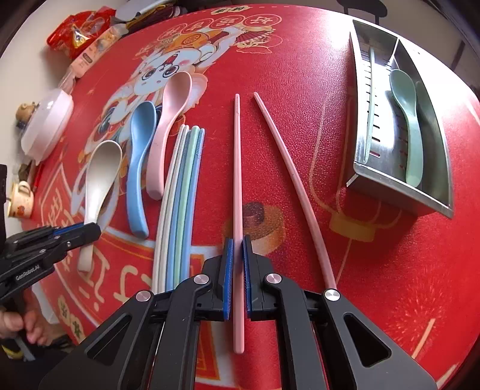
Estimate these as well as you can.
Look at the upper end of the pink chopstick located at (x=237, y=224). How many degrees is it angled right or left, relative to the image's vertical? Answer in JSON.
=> {"direction": "none", "degrees": 0}
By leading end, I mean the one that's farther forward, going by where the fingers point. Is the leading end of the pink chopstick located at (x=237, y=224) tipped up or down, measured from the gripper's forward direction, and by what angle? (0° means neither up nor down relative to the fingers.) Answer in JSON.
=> {"direction": "up", "degrees": 57}
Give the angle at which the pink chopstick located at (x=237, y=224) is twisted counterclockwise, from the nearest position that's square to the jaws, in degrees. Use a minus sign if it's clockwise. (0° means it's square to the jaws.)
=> 1
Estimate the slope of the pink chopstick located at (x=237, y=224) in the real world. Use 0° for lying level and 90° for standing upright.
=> 3 deg
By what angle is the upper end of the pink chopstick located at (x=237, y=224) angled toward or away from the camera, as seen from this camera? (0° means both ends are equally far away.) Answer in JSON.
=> {"direction": "away", "degrees": 18}
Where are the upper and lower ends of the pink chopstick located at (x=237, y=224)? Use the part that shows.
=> (x=236, y=94) and (x=238, y=353)
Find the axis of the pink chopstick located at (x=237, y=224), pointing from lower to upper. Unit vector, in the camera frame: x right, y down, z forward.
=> [-0.01, -0.94, 0.34]
